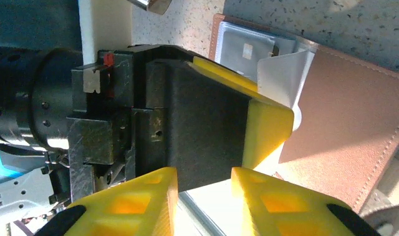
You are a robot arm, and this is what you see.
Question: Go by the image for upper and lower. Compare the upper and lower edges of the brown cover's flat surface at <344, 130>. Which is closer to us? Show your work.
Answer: Normal (right, down, forward): (-0.78, 0.26, -0.58)
Result: Upper.

